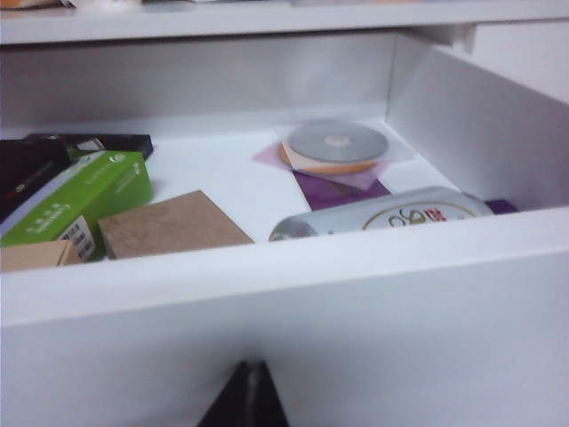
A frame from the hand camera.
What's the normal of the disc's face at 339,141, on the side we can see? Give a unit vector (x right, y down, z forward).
(0.00, -0.84, -0.55)
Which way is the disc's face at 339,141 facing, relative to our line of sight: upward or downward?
upward
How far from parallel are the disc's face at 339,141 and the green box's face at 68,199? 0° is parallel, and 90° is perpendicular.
3°
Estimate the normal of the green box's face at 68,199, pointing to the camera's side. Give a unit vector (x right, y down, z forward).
(0.04, -0.85, -0.53)
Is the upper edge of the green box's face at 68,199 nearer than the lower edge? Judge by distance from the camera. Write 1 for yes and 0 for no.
0
